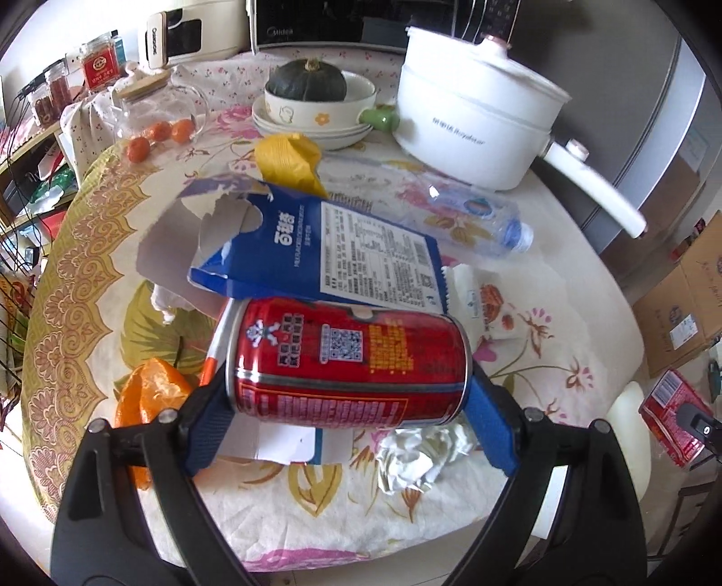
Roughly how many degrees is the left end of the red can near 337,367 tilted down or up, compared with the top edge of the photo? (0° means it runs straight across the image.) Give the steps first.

Ends: left 205,351; right 471,370
Result: Up by 4 deg

